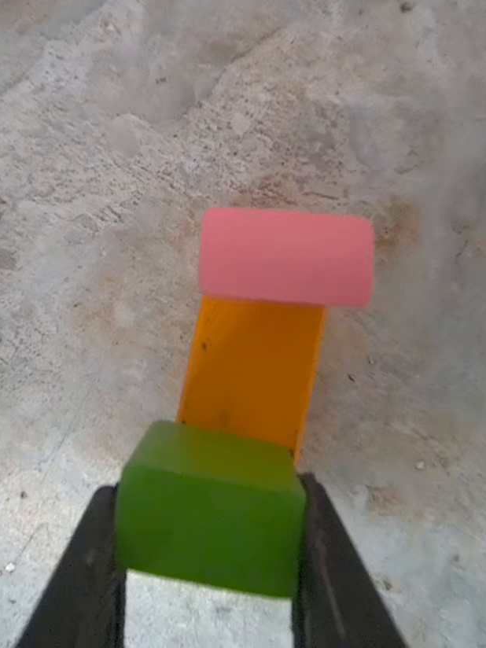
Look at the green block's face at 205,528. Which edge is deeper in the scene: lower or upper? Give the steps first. Normal (right, down, forward): [0.02, 0.12, -0.99]
Result: Lower
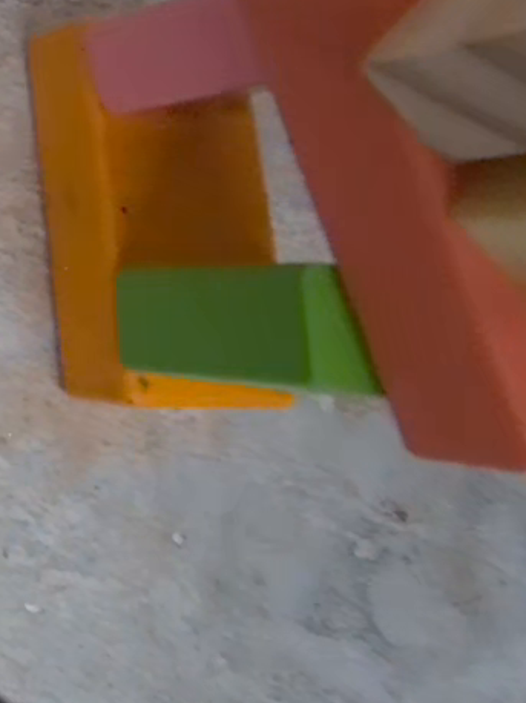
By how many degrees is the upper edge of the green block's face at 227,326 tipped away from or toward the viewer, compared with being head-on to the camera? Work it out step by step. Normal (right, down, forward): [-0.71, 0.02, -0.70]
Result: Toward by 1°
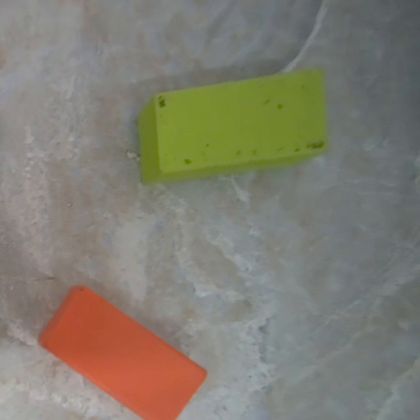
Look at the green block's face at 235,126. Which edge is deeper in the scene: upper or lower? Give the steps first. Normal (right, down, forward): [0.54, -0.18, -0.82]
Result: Upper
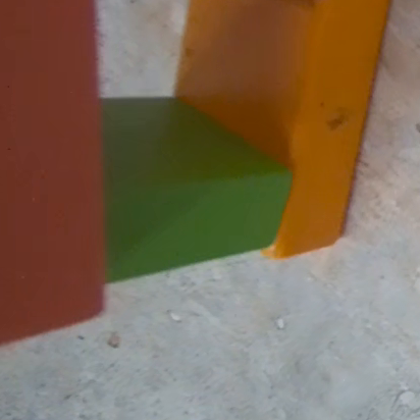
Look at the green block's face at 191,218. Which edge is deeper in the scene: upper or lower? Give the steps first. Normal (right, down, forward): [0.63, 0.36, -0.69]
Result: Lower
